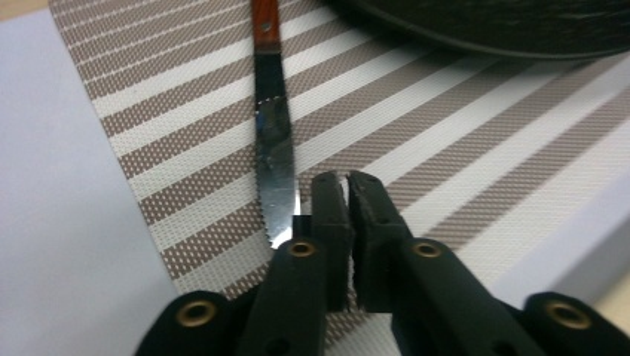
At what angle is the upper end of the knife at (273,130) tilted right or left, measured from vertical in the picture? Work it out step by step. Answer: Ends: upper (262,0); lower (282,247)
Result: left by 5 deg
